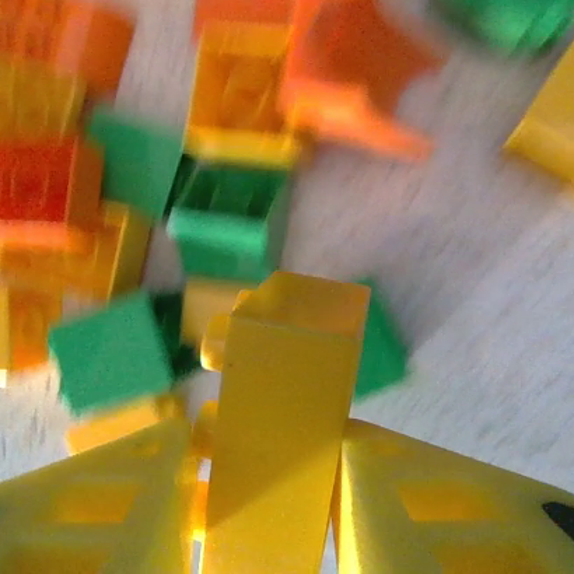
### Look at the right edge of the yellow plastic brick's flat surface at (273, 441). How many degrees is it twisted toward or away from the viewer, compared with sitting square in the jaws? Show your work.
Normal (right, down, forward): [-0.09, 0.22, -0.97]
Line between the fingertips: [1.00, -0.01, 0.05]
Result: toward by 8°

